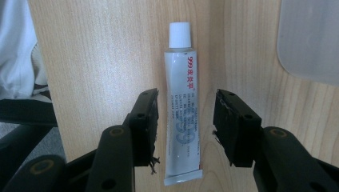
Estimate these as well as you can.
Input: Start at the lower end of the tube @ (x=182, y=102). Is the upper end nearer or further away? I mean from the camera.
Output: Nearer
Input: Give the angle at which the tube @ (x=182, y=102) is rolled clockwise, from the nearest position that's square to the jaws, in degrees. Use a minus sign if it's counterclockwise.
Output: -4
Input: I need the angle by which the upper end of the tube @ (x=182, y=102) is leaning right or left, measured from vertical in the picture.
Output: Left by 2°
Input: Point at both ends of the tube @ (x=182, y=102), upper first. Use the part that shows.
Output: (x=179, y=22) and (x=185, y=185)
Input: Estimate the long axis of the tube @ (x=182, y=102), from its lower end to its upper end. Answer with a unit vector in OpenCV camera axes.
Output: (-0.06, -0.94, -0.34)
